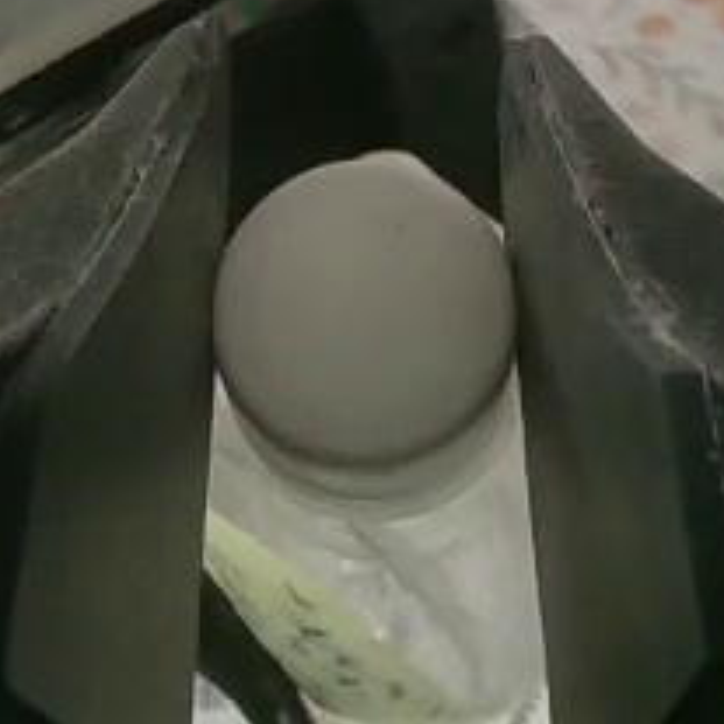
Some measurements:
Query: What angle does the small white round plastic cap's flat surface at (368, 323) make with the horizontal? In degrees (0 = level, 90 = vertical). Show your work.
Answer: Normal (right, down, forward): [-0.03, -0.35, -0.94]
Up: [-0.27, -0.59, -0.76]
Result: 22 degrees
